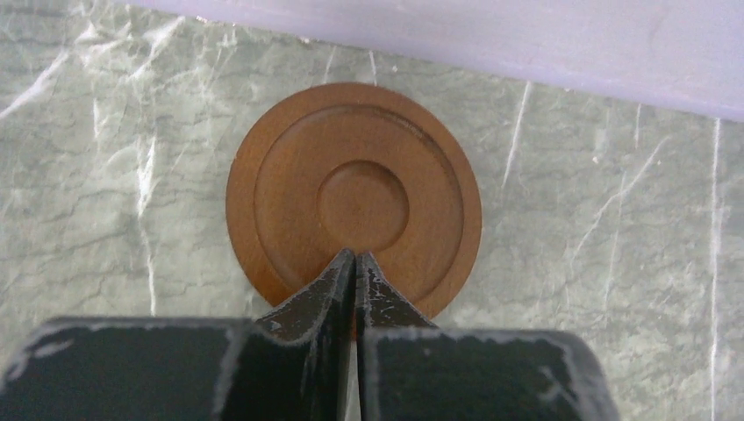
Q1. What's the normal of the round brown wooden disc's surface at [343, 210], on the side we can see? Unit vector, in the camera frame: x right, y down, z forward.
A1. x=0.27, y=-0.14, z=-0.95

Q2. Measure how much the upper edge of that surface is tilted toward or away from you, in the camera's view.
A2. Away by 8 degrees.

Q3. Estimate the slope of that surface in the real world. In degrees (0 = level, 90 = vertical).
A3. 4 degrees.

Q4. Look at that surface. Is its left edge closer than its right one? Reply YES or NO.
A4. YES

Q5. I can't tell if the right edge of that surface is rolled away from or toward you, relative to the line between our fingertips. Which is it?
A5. Away.

